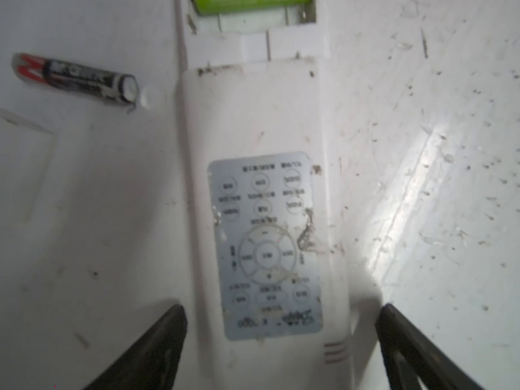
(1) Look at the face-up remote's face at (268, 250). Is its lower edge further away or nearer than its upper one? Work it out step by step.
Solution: Normal (right, down, forward): (-0.06, 0.09, -0.99)
Result: Further away.
